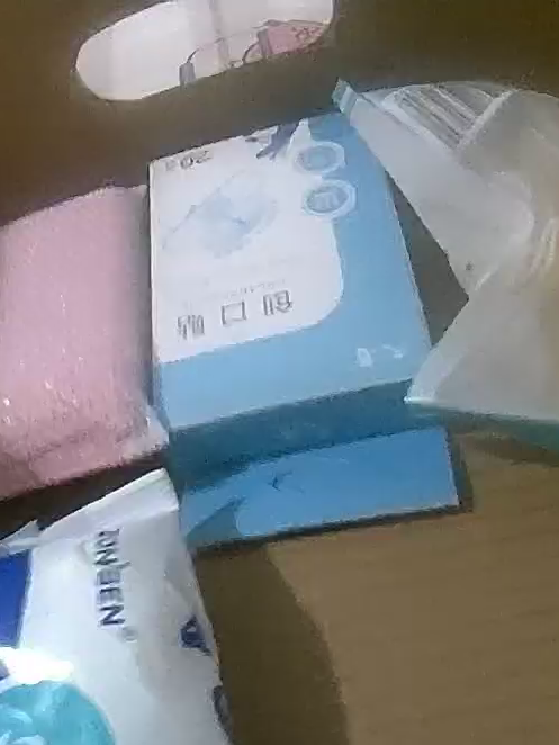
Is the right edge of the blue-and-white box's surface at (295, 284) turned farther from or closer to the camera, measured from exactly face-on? closer
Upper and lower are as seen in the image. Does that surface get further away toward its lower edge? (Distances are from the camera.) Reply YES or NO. NO
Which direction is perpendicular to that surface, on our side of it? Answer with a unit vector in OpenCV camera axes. (-0.29, -0.53, -0.80)
